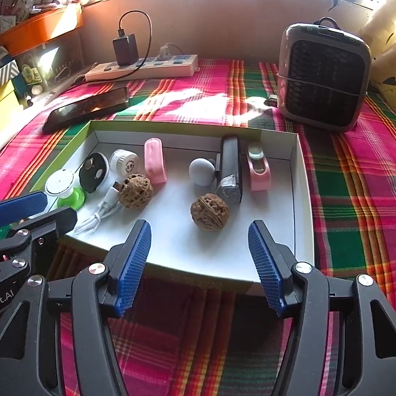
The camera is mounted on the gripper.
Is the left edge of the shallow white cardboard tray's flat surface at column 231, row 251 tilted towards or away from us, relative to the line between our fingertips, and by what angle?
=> Away by 4°
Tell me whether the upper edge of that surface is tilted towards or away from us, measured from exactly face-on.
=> Away
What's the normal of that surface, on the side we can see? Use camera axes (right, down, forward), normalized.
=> (-0.07, -0.59, -0.80)
